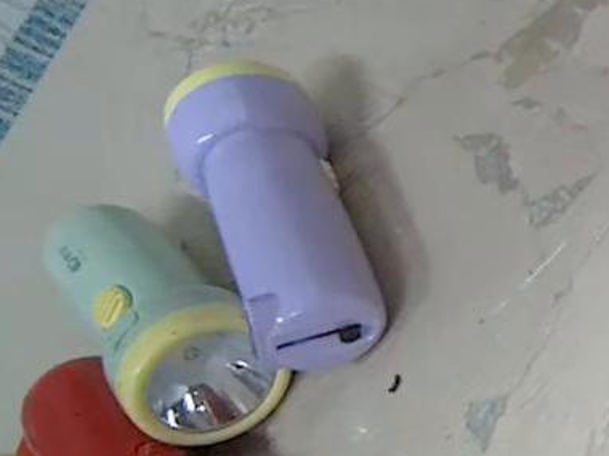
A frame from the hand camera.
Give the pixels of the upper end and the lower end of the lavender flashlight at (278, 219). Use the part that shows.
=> (217, 64) and (336, 366)
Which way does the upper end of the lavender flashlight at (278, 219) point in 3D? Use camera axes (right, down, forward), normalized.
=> x=-0.25, y=-0.71, z=0.66
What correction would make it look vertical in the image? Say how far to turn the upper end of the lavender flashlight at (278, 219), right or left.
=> Turn it 21° right
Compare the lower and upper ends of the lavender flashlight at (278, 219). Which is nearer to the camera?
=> Lower
